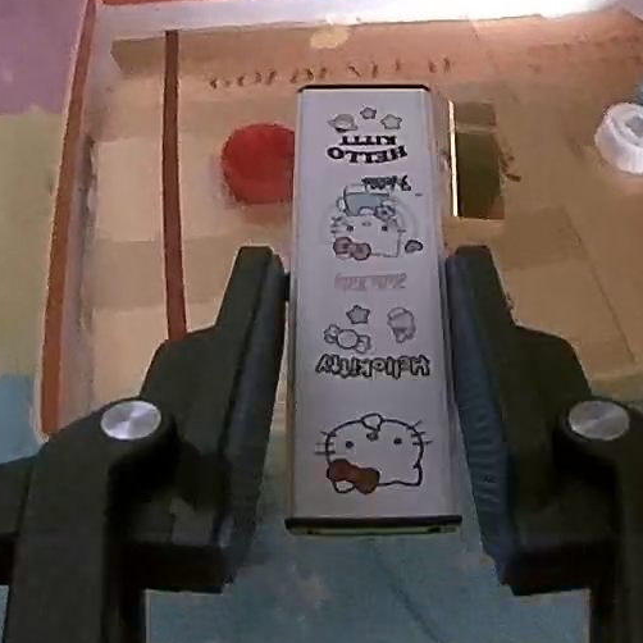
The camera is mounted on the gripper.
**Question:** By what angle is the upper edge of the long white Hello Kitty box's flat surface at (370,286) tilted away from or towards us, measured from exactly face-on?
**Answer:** 23° away

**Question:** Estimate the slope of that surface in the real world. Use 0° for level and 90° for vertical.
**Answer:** 14°

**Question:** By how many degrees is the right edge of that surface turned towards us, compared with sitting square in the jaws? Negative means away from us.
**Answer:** 0

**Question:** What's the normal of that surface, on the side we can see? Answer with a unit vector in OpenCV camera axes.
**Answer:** x=-0.03, y=-0.35, z=-0.94

